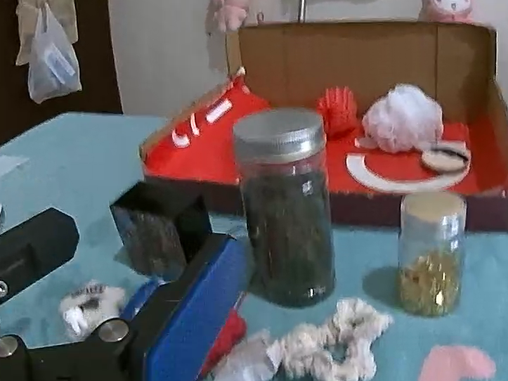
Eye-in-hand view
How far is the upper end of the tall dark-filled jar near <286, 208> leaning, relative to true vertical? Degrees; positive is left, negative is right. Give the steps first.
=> Ends: upper <279, 109>; lower <297, 306>
Axis, lower to upper (right, down, forward): x=-0.09, y=-0.89, z=-0.45
Up: x=-0.14, y=-0.87, z=-0.47
Result: -3
